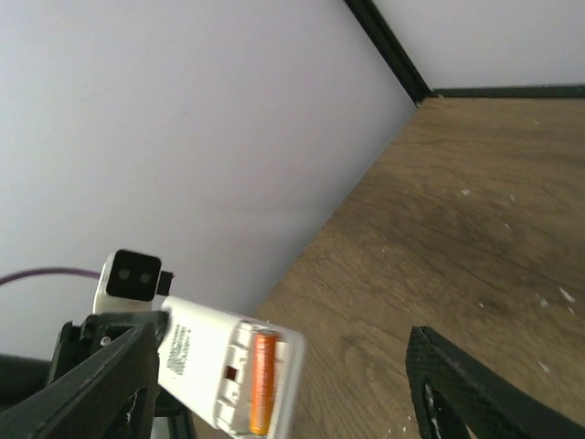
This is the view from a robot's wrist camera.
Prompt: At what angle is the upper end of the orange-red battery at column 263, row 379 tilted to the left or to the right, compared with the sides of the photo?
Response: To the right by 2 degrees.

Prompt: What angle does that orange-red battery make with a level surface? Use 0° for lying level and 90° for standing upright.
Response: 23 degrees.

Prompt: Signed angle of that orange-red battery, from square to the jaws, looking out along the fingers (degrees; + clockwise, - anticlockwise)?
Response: 1

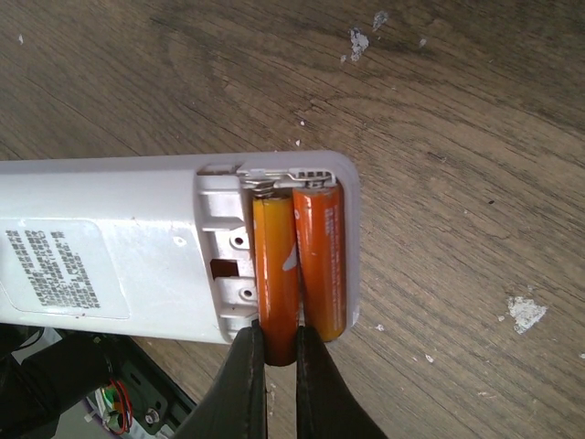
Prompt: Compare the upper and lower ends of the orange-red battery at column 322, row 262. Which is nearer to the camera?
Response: The upper end.

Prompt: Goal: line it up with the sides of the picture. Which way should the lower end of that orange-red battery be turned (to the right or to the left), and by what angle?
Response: Turn it to the left by 3 degrees.

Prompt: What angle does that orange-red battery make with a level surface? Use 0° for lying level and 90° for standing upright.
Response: 6 degrees.

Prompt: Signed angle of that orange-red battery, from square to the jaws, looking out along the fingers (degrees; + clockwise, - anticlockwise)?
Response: -4

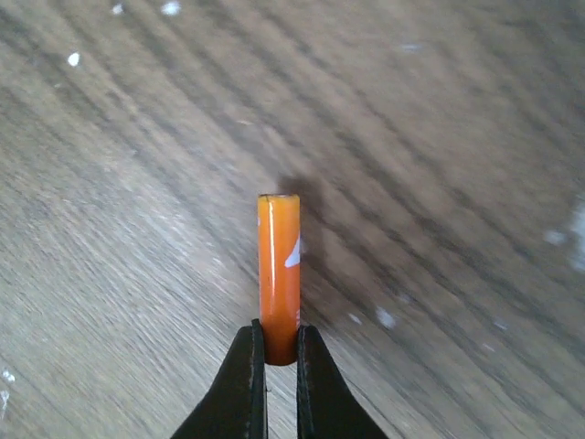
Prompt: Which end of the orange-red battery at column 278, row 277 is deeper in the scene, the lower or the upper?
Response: The lower end.

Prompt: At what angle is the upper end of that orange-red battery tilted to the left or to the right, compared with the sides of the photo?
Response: To the left by 1 degree.

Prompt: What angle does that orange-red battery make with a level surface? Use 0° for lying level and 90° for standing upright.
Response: 2 degrees.

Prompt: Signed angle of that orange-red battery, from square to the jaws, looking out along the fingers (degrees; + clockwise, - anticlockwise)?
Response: 0

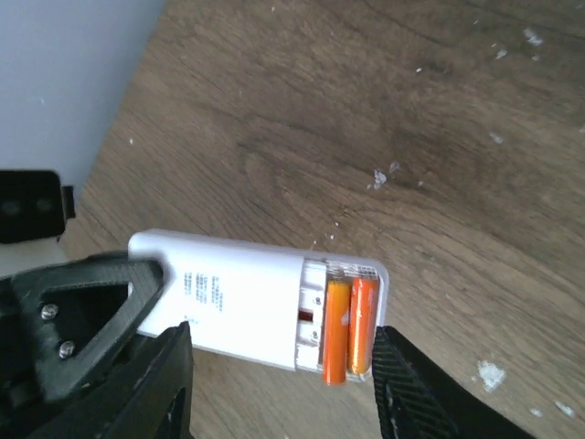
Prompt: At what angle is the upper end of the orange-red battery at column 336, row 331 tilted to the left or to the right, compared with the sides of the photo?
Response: To the right by 2 degrees.

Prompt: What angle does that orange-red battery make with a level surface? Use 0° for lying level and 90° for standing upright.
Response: 1 degree.

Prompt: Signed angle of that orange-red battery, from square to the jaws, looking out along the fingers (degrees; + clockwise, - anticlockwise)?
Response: 2

